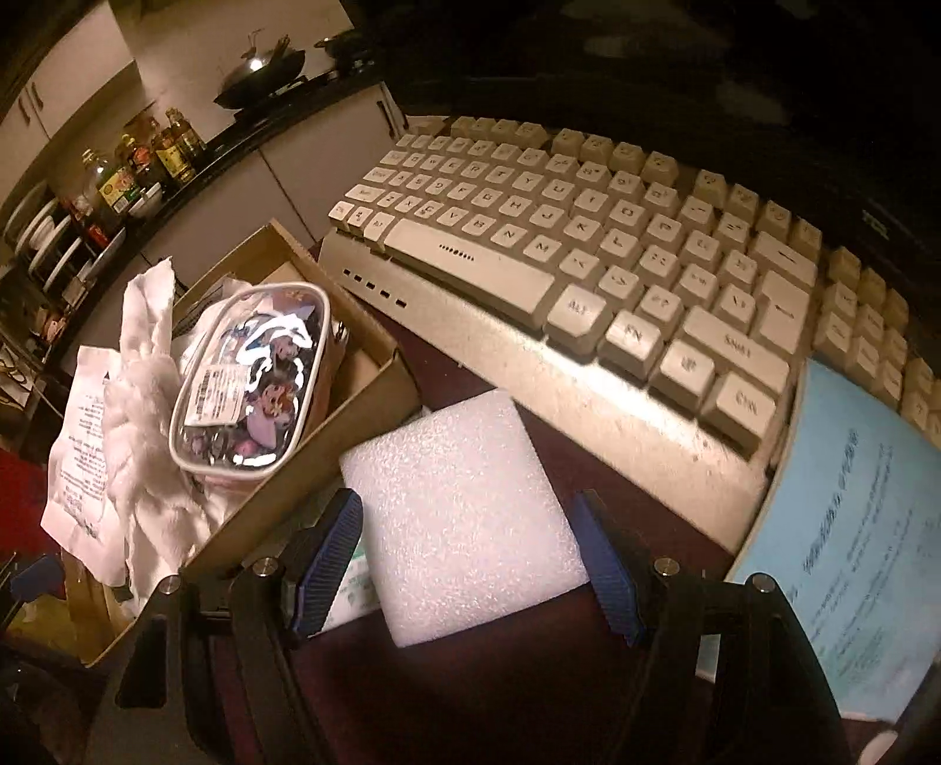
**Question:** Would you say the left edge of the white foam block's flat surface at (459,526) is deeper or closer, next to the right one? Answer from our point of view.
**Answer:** Deeper.

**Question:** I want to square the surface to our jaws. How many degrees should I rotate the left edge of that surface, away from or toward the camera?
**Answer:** Turn it 8 degrees toward the camera.

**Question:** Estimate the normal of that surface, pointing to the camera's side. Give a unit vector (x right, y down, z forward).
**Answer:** [-0.13, -0.50, -0.85]

